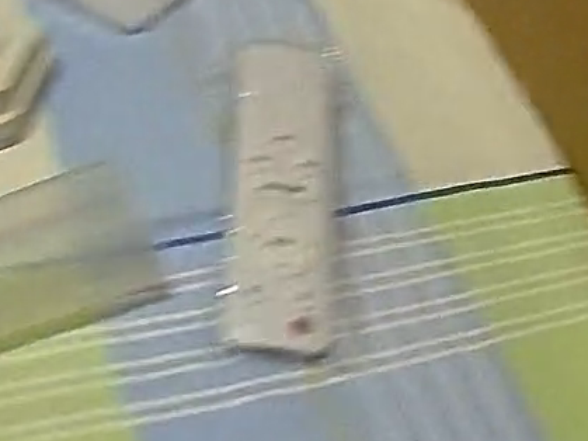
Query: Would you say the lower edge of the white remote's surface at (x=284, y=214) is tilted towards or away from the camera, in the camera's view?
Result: Towards
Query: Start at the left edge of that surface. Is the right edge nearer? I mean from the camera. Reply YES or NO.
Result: NO
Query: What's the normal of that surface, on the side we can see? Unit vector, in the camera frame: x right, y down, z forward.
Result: [0.20, -0.55, -0.81]
